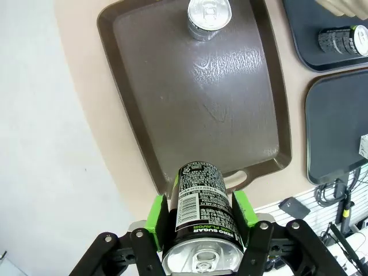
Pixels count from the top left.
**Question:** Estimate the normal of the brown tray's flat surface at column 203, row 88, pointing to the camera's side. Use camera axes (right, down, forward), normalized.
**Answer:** (0.02, 0.37, -0.93)

